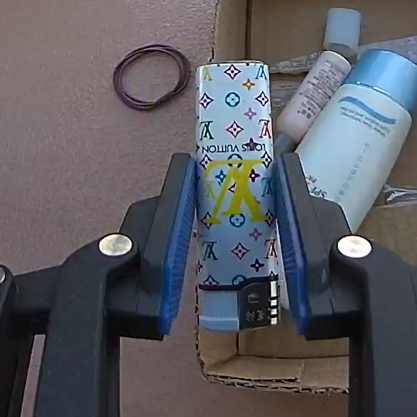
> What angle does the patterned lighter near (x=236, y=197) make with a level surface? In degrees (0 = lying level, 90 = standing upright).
11 deg
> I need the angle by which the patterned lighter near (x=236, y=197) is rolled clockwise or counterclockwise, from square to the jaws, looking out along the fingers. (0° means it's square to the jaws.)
Counterclockwise by 1 deg
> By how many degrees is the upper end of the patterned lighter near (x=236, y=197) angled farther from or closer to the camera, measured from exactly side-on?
Farther from the camera by 4 deg
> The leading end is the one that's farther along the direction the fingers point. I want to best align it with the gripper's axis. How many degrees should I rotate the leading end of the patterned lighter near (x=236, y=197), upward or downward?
Turn it downward by 53 deg
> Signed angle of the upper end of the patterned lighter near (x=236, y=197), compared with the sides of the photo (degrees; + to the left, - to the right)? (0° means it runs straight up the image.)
0
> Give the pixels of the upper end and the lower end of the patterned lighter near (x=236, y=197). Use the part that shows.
(x=234, y=61) and (x=237, y=332)
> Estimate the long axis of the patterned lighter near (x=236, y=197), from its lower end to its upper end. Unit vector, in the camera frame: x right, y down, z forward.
(0.01, -1.00, 0.04)
